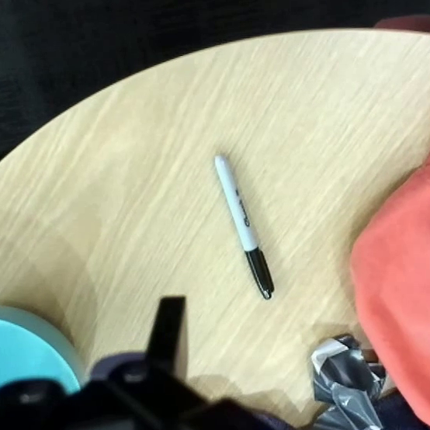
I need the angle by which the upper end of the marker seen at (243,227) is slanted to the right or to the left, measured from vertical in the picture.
To the left by 20°.

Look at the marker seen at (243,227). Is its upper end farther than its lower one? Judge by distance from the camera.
No.

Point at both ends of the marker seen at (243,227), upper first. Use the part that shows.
(217,155) and (269,298)

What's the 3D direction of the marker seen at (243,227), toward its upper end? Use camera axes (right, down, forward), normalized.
[-0.35, -0.91, -0.22]

